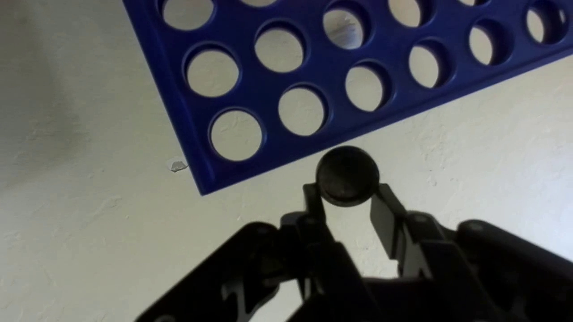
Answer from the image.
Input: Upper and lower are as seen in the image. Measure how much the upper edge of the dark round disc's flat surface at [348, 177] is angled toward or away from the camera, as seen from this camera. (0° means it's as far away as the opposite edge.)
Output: 4° toward
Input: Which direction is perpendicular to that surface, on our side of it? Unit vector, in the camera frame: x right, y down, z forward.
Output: x=-0.08, y=0.02, z=-1.00
